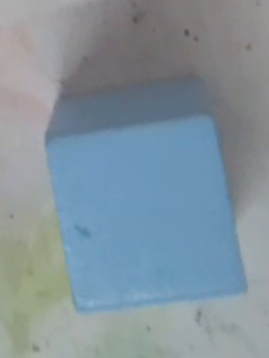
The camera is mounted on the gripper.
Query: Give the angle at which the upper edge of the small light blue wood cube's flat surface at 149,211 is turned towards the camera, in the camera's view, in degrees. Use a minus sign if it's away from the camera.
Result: 17
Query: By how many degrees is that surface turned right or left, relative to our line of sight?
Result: 0°
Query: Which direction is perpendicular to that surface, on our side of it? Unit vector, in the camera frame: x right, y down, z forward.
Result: x=-0.02, y=0.27, z=-0.96
